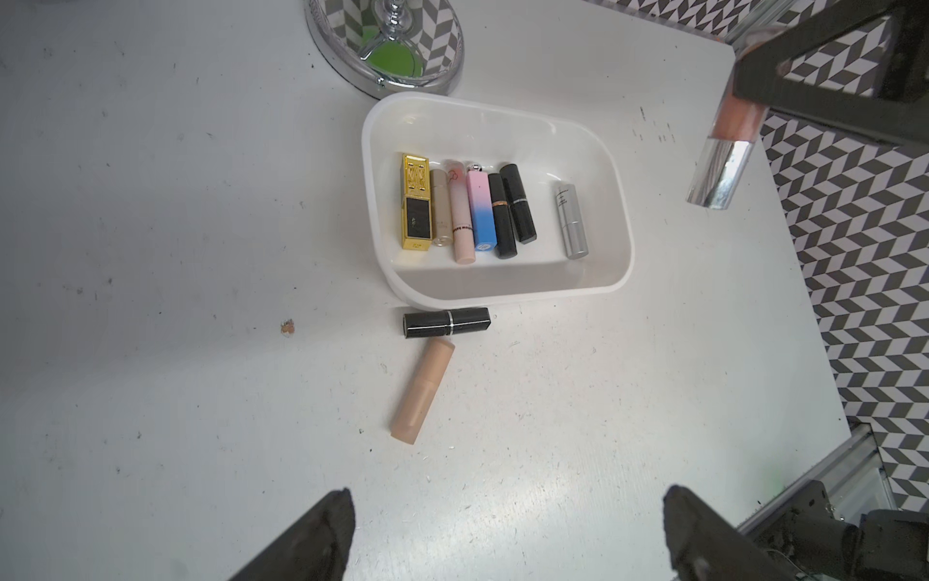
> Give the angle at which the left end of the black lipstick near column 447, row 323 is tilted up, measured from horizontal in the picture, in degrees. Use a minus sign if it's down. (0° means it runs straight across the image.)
-8
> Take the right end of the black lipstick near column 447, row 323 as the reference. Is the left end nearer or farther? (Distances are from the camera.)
Nearer.
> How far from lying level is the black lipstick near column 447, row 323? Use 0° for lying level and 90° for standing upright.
3°.
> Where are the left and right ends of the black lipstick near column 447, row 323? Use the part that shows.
column 403, row 329 and column 490, row 317
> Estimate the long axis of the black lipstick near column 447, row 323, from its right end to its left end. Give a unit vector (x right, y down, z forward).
[-0.96, 0.10, -0.28]
